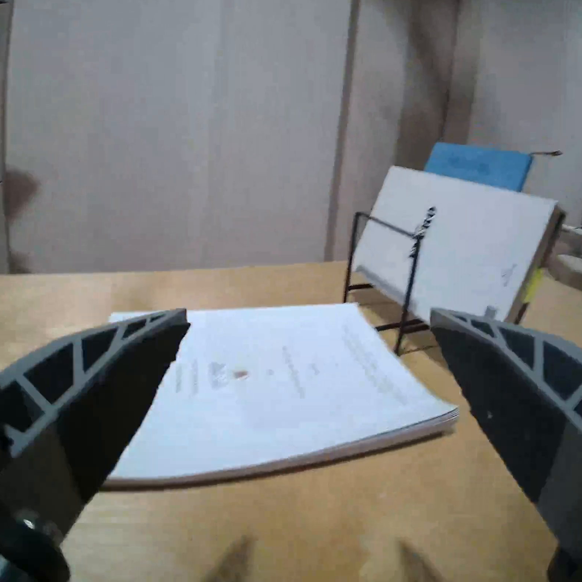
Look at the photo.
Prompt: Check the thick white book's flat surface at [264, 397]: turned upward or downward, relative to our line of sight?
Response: upward

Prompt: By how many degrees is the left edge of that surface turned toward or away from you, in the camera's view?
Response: 4° toward me

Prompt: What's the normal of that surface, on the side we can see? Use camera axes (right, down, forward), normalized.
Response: x=0.08, y=-0.89, z=-0.44

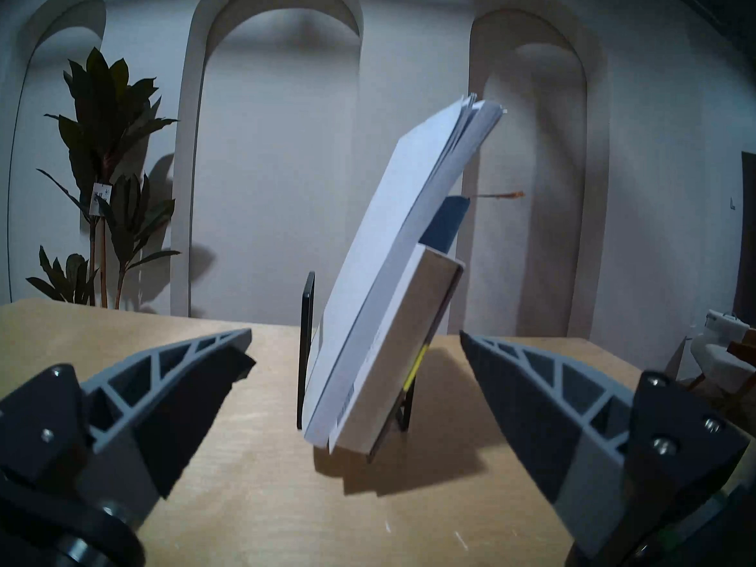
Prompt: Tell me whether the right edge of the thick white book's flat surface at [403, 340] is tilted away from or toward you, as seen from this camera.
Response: away from me

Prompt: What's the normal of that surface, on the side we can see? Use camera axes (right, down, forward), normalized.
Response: x=0.19, y=0.24, z=-0.95

